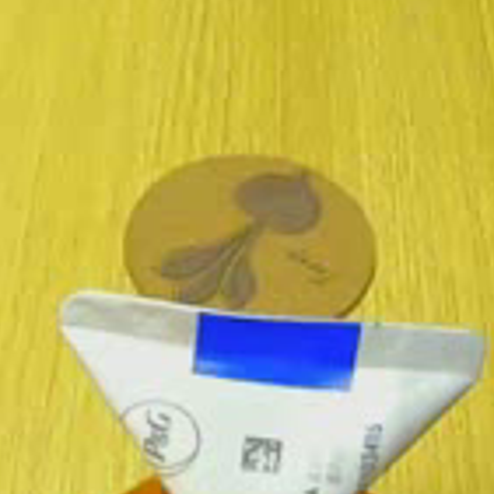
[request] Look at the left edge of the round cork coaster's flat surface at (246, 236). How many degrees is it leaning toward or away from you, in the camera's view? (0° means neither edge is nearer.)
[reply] Toward by 5 degrees.
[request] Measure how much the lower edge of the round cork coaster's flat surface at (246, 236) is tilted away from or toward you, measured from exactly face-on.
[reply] Toward by 37 degrees.
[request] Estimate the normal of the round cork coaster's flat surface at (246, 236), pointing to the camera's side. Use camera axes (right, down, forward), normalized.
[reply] [0.07, -0.59, -0.81]
